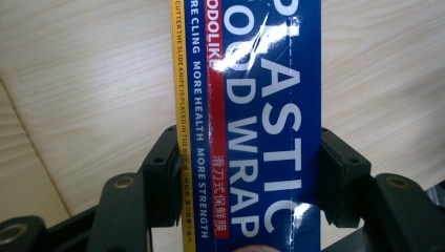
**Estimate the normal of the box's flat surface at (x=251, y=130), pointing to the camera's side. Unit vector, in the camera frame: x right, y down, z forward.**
(0.07, 0.08, -0.99)

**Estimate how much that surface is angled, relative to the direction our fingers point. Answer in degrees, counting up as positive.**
13

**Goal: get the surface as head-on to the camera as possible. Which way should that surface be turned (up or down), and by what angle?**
turn it 6 degrees up

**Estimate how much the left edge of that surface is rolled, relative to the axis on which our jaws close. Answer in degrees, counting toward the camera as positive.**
4

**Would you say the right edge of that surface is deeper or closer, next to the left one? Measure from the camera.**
deeper

